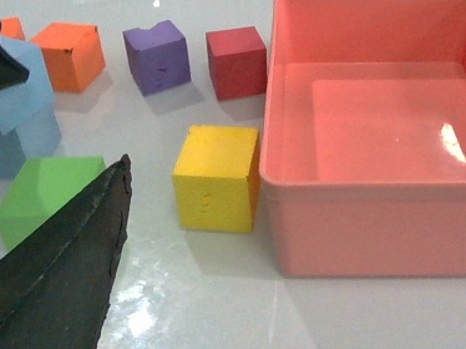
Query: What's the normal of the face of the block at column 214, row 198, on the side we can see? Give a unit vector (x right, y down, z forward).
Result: (-0.18, 0.69, -0.70)
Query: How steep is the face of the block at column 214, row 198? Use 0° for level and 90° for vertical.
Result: 90 deg
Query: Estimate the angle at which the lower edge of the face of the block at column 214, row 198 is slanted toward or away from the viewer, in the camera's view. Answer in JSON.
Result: {"direction": "away", "degrees": 48}
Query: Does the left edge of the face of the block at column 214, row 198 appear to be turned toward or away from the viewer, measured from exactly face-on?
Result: away
